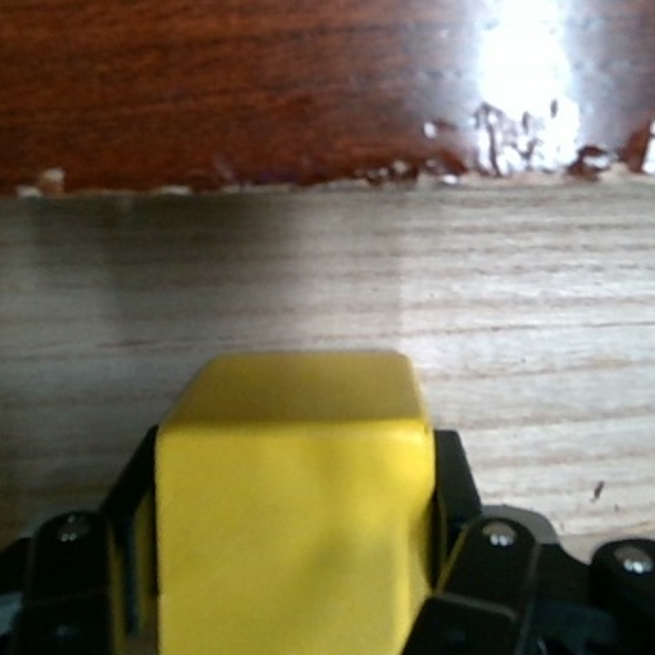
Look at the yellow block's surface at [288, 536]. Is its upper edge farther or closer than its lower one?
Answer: Closer.
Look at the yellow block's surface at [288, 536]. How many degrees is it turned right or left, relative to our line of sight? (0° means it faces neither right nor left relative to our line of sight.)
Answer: Left by 3 degrees.
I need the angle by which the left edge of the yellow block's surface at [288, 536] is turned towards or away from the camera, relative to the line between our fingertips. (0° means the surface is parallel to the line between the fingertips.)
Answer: Towards by 2 degrees.
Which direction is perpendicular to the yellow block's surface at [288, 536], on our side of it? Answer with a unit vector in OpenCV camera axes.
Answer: [0.00, 0.19, -0.98]
